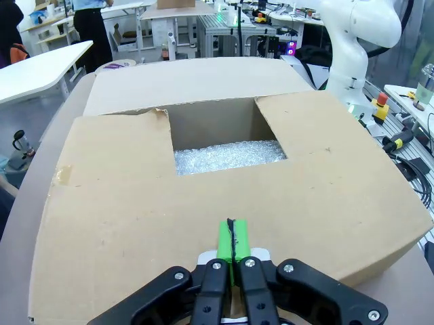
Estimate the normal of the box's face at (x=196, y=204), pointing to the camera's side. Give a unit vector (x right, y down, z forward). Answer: (-0.01, -0.77, -0.64)
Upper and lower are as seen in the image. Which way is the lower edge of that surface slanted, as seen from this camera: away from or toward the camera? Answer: Toward.
